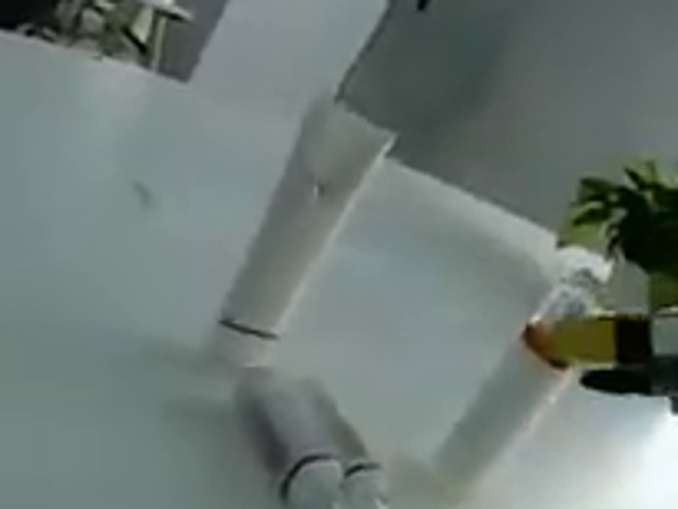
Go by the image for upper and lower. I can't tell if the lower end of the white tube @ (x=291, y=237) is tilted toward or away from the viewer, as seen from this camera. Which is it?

away from the viewer

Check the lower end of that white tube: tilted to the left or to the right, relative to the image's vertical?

to the left

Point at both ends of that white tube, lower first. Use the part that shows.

(x=226, y=360) and (x=357, y=115)

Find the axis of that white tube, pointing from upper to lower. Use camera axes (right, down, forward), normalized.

x=-0.47, y=0.83, z=0.28

